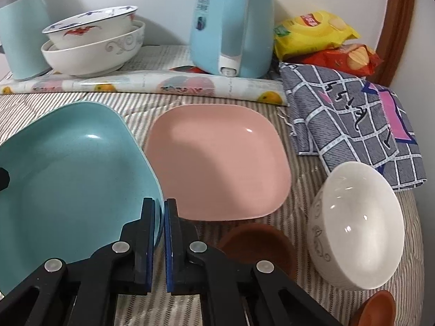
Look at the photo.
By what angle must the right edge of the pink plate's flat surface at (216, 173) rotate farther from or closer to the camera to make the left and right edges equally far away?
Turn it closer to the camera by 8°.

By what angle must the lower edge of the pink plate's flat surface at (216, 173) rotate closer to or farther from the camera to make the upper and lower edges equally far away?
Turn it farther from the camera by 33°.

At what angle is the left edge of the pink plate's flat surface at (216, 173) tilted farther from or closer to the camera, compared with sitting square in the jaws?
Farther by 5°.

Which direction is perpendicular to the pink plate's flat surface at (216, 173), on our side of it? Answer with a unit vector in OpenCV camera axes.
x=0.12, y=-0.58, z=-0.81

